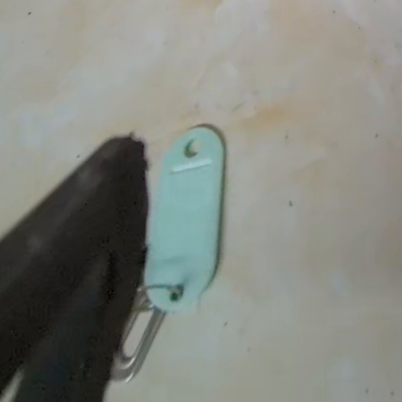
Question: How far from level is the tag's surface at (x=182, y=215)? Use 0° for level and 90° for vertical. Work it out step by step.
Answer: Normal (right, down, forward): [-0.49, -0.30, -0.82]
Up: [-0.50, -0.23, -0.84]
Result: 4°

